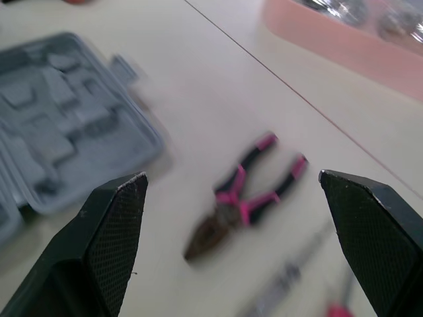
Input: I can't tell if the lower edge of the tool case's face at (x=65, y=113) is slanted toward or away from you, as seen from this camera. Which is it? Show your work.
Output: Normal (right, down, forward): [0.11, -0.48, -0.87]
Result: toward
